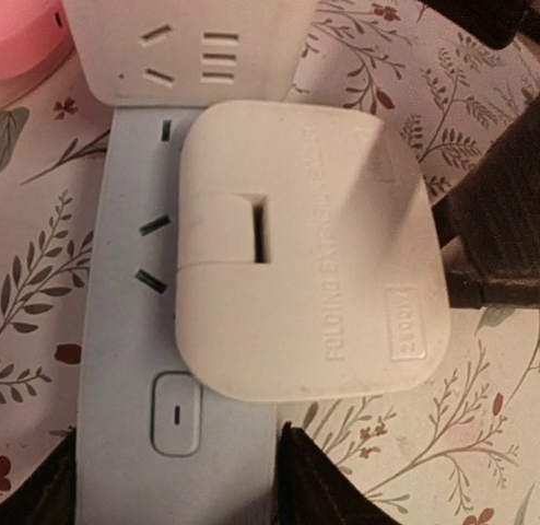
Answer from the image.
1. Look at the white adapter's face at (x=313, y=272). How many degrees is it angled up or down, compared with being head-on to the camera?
up by 16 degrees
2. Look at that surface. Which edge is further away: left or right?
right
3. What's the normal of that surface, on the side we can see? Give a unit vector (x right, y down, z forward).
x=0.16, y=-0.28, z=-0.95
